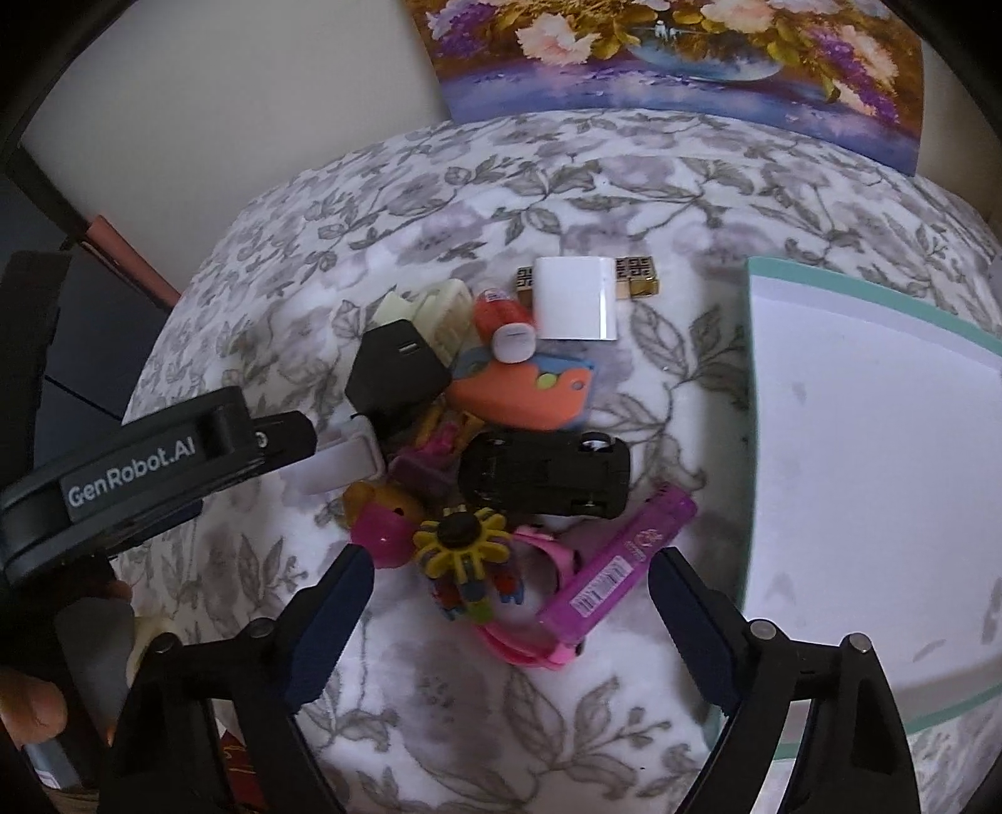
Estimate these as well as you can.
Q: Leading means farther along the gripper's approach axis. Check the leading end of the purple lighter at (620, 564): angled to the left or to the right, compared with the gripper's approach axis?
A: Right.
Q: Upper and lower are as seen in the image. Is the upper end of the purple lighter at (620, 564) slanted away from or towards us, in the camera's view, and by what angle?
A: Away by 19 deg.
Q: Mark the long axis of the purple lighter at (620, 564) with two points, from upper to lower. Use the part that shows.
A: (682, 489) and (552, 635)
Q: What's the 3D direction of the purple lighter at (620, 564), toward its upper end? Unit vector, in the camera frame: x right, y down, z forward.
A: [0.73, -0.58, 0.36]
